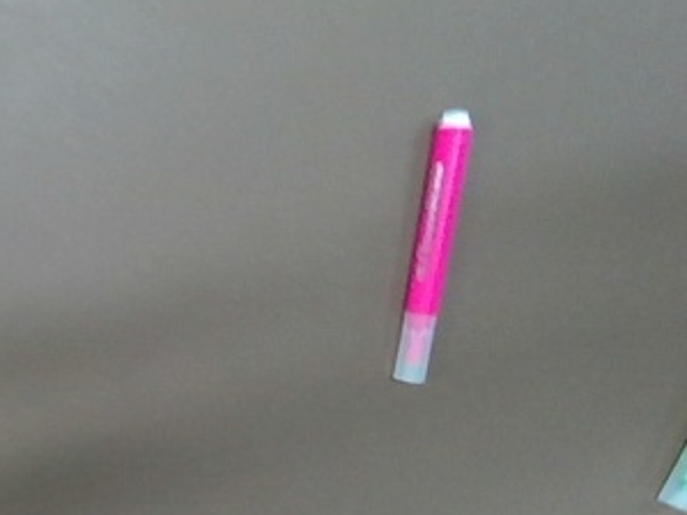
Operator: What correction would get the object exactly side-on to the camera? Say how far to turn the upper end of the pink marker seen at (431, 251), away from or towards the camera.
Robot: Turn it away from the camera by 6 degrees
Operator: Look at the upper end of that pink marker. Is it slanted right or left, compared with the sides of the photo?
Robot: Right
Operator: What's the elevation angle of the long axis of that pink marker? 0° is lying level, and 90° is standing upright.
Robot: 2 degrees
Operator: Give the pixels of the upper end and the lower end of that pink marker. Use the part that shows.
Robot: (457, 111) and (407, 382)
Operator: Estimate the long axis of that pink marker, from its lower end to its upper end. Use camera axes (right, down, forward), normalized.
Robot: [0.11, -0.99, -0.12]
